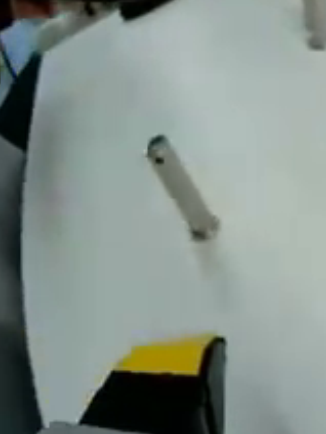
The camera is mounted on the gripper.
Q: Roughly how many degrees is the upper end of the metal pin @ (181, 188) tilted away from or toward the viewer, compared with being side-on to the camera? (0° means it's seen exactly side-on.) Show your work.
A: Ends: upper (154, 138); lower (211, 238)
Axis, lower to upper (right, down, forward): (-0.45, -0.65, -0.62)
Result: Toward the viewer by 37 degrees
